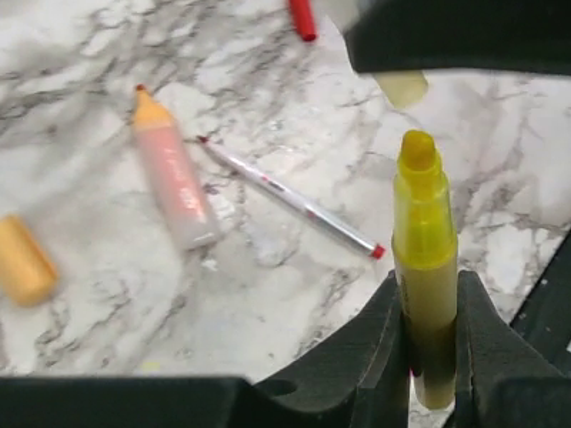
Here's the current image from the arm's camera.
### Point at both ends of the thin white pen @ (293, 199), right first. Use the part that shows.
(383, 254) and (196, 139)

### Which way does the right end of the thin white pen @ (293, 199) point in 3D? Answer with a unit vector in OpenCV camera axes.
(0.85, 0.53, 0.03)

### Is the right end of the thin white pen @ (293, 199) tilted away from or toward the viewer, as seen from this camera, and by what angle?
1° away

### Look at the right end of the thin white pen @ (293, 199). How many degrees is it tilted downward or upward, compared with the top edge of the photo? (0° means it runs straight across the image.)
31° down

